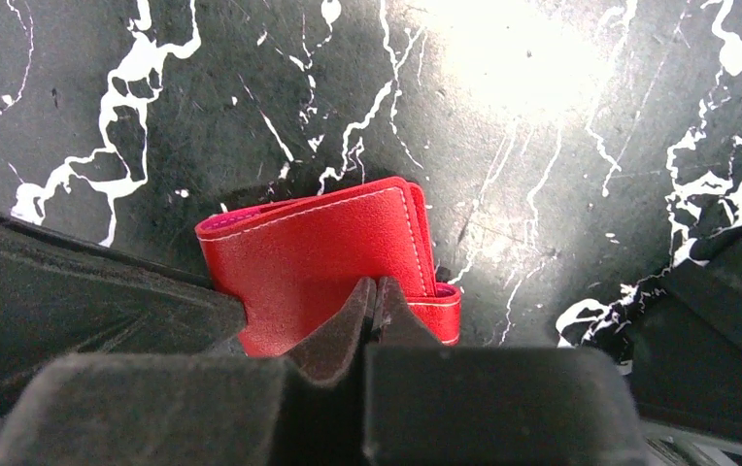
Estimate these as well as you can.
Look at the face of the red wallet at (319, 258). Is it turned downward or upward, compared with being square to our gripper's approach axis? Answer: up
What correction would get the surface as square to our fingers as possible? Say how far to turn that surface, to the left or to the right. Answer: turn it 3 degrees left
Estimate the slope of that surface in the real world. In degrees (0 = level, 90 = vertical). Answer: 3 degrees
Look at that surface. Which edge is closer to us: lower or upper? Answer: upper
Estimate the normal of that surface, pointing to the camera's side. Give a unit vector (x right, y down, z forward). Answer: [0.00, 0.37, -0.93]
